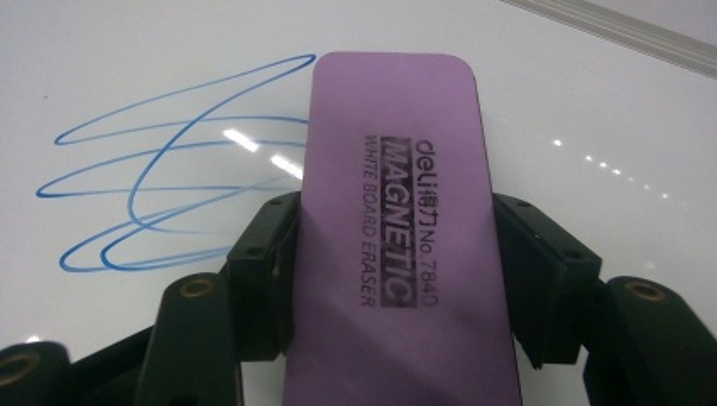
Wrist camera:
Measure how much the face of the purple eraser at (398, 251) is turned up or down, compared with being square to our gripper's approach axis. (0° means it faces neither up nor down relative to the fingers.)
37 degrees up

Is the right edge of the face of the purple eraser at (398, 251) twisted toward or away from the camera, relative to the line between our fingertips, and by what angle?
0 degrees

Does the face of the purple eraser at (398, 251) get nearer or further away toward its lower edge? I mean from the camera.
Nearer

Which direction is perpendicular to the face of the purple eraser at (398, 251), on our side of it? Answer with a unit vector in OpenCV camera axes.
[0.00, -0.32, -0.95]

